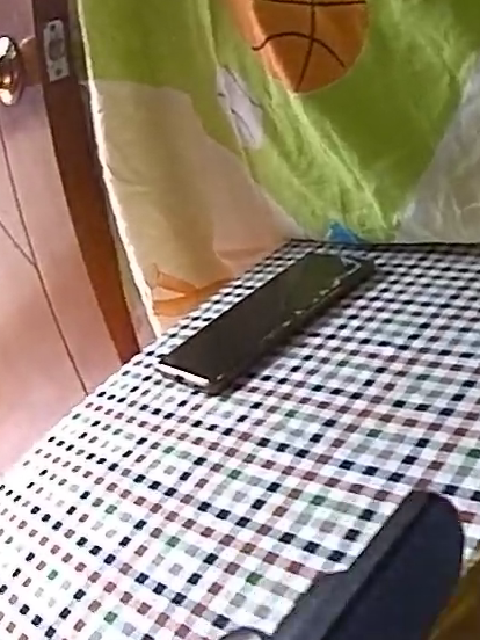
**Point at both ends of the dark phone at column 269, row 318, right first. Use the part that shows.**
column 366, row 247 and column 175, row 392

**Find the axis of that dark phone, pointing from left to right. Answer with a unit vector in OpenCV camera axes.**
x=0.74, y=-0.50, z=0.44

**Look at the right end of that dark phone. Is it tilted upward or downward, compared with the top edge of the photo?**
Up.

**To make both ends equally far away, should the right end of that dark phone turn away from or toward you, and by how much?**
Turn it 29 degrees toward me.

